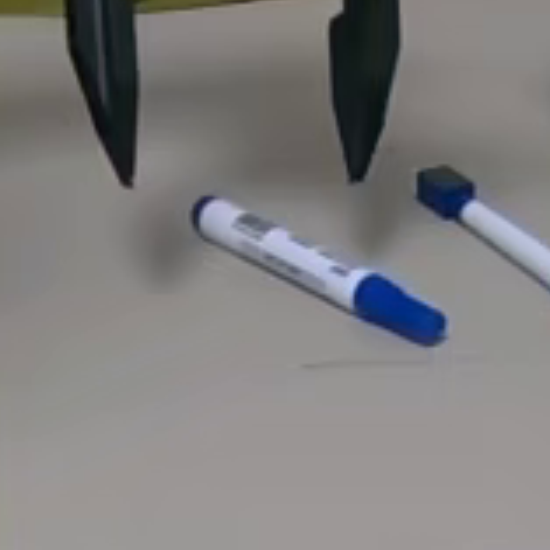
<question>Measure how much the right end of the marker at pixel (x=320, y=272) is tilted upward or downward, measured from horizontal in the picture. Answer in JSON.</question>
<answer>{"direction": "down", "degrees": 27}</answer>
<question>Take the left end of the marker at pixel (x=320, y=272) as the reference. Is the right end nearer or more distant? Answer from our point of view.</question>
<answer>nearer</answer>
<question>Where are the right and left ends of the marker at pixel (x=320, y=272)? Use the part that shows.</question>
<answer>(x=444, y=336) and (x=194, y=207)</answer>
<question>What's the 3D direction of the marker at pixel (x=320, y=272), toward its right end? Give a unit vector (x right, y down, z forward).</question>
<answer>[0.57, 0.30, -0.76]</answer>
